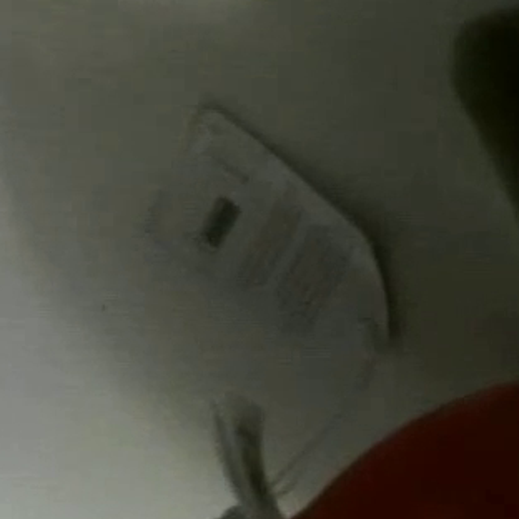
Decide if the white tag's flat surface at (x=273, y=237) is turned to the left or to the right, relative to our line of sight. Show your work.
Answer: Normal (right, down, forward): x=-0.65, y=0.23, z=-0.73
Result: to the left
